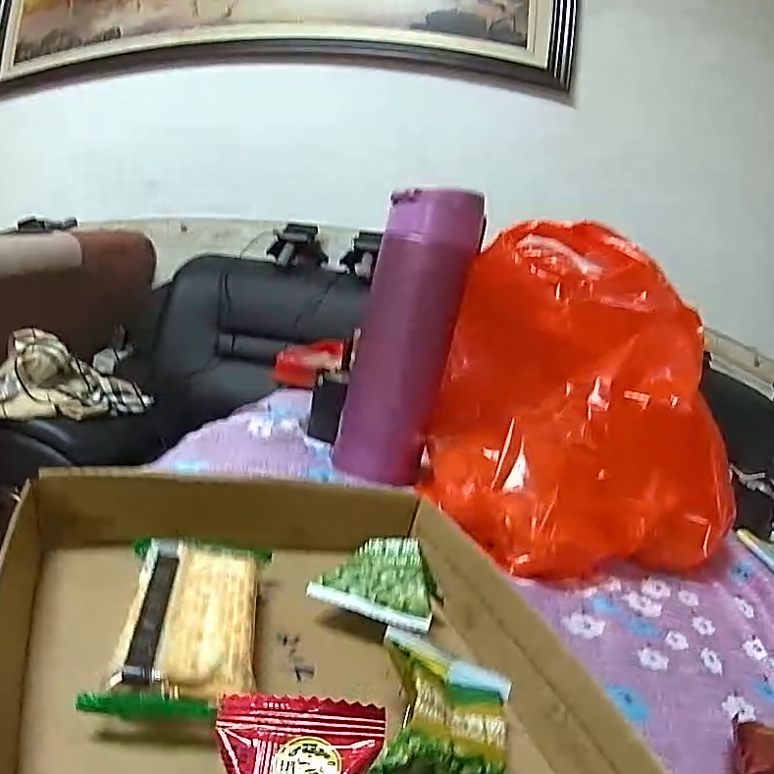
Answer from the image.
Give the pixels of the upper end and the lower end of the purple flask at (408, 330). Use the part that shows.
(445, 184) and (368, 479)
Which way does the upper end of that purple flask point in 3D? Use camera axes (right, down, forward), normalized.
x=0.26, y=-0.96, z=-0.05
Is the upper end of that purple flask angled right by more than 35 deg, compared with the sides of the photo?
No
